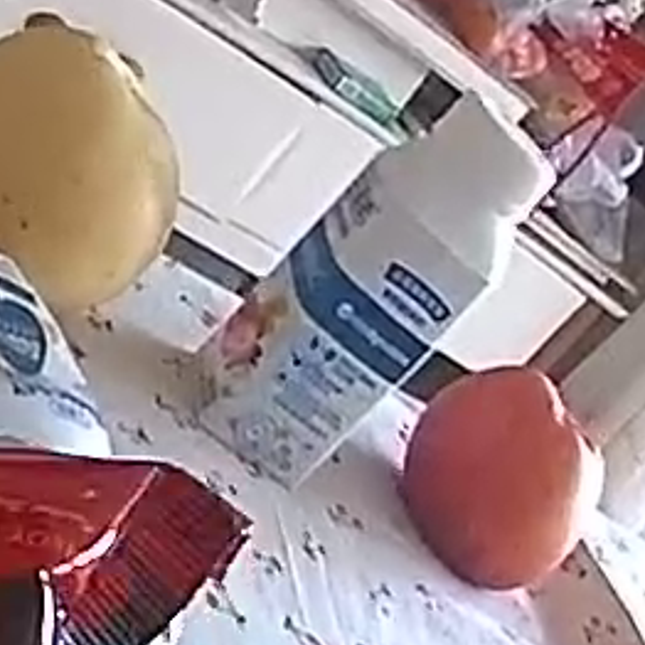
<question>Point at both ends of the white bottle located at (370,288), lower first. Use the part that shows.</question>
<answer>(217,442) and (517,128)</answer>
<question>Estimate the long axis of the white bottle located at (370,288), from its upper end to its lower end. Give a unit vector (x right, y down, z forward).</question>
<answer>(-0.70, 0.68, 0.20)</answer>
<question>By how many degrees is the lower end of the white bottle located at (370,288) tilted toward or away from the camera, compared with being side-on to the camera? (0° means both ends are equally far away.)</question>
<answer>10 degrees away</answer>
